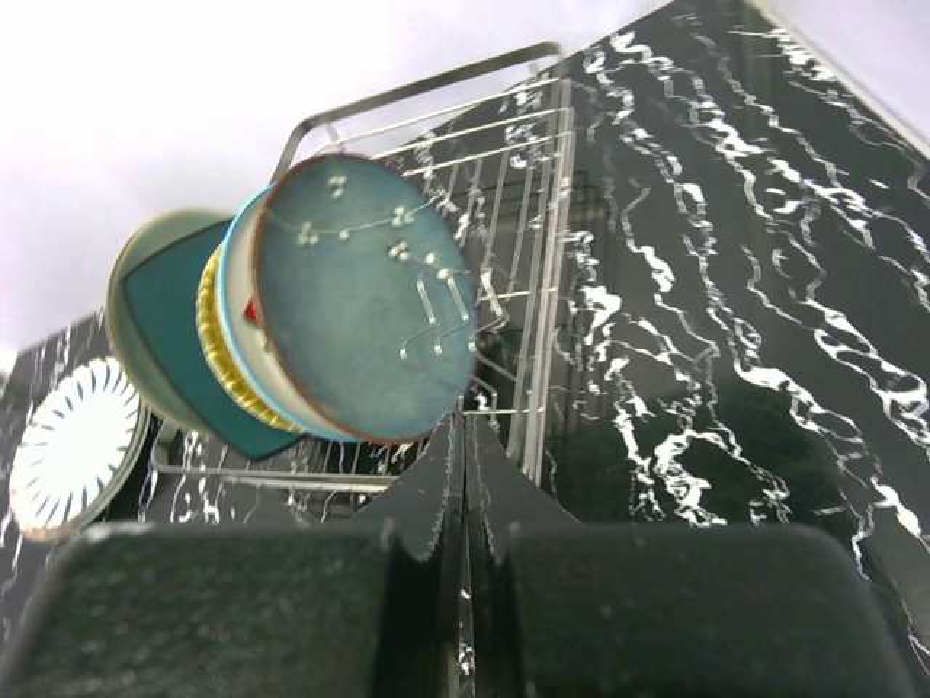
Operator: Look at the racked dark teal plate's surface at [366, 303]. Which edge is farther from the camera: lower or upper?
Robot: Upper
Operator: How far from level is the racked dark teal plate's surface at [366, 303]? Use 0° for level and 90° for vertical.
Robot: 74°
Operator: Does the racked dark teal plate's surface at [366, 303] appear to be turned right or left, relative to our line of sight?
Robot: Right
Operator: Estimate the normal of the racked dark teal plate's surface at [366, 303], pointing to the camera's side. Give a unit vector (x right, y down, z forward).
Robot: (0.75, -0.20, -0.63)
